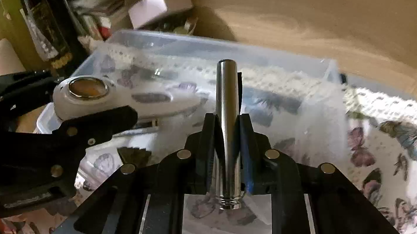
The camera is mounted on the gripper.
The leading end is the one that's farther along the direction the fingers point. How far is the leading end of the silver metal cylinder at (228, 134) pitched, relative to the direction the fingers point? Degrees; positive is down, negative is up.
-44
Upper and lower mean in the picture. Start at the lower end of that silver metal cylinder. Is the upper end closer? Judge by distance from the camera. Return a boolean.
False
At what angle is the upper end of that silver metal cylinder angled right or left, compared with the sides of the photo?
1 degree left
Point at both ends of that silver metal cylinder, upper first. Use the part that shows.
(226, 59) and (229, 209)
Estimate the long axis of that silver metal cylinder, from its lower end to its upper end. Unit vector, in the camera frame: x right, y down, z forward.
[0.03, -0.95, 0.32]
